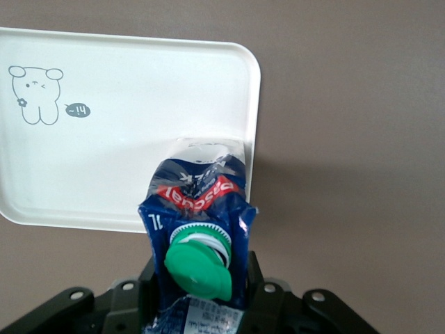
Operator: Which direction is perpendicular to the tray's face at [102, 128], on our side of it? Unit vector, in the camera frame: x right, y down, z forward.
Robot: [-0.04, 0.23, -0.97]
